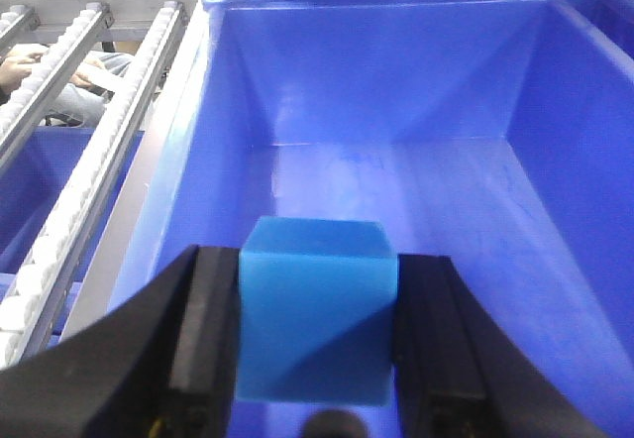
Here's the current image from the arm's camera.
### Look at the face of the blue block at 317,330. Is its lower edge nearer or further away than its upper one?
Further away.

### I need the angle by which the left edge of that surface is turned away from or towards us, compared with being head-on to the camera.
Away by 1 degree.

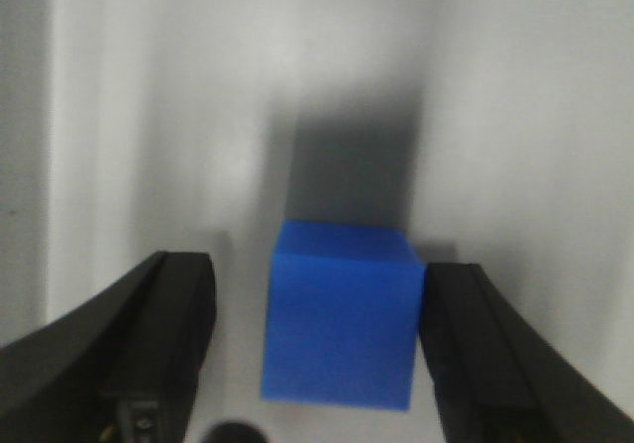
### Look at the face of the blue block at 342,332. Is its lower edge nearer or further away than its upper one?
Further away.

